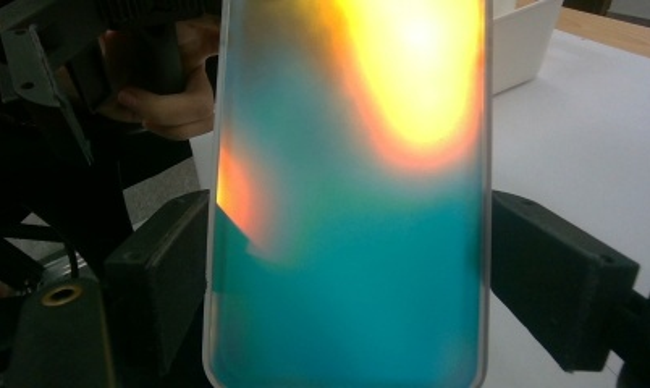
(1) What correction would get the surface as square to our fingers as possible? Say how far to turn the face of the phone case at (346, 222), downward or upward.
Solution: Turn it downward by 21 degrees
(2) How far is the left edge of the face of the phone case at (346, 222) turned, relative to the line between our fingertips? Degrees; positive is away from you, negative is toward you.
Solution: 0
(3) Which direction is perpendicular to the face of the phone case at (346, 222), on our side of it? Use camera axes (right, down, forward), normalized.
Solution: [0.04, -0.05, -1.00]
